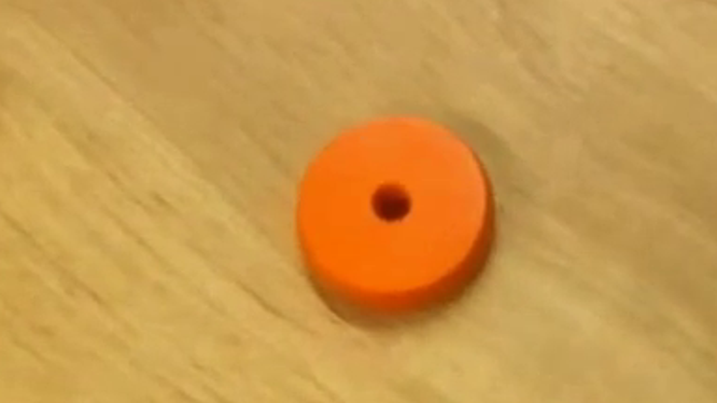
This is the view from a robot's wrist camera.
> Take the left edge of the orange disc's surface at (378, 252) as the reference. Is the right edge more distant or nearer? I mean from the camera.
Nearer
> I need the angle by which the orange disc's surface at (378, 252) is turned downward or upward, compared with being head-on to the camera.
Up by 19°
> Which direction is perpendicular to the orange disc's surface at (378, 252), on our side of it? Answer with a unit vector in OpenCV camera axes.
[-0.15, -0.35, -0.92]
